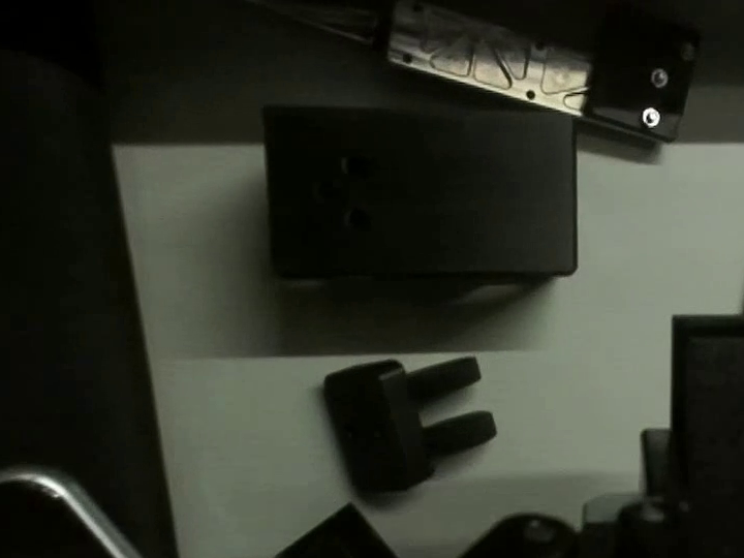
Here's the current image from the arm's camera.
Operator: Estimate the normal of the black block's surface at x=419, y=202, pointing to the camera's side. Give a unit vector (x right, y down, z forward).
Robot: x=-0.15, y=-0.02, z=-0.99
